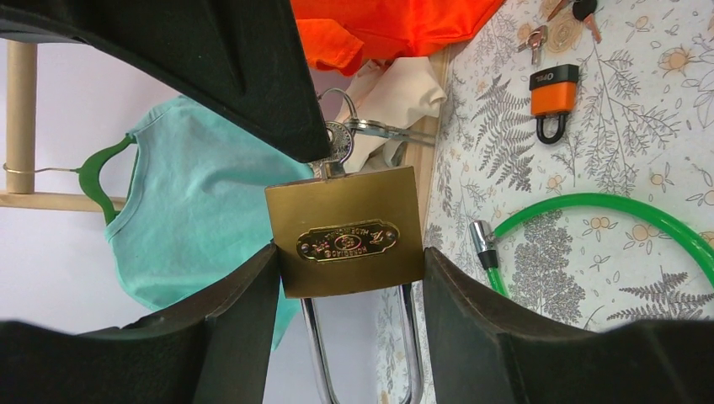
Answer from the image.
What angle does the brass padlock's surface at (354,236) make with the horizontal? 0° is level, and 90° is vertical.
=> 71 degrees
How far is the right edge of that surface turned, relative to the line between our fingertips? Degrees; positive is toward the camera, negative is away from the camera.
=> -2
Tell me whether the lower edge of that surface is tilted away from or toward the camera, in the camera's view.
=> away
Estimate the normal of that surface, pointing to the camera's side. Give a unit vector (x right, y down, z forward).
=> [0.02, 0.16, -0.99]
